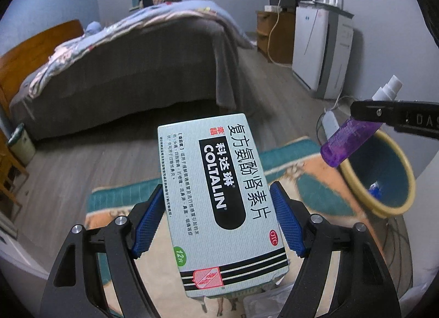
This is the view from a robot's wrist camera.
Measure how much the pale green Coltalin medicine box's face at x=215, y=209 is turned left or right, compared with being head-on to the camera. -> 3° right
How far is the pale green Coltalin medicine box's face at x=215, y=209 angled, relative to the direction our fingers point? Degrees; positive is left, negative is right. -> -4
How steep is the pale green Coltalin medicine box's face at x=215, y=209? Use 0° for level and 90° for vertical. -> 17°
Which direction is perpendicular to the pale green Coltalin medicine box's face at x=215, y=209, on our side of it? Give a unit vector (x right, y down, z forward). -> x=0.07, y=-0.39, z=-0.92
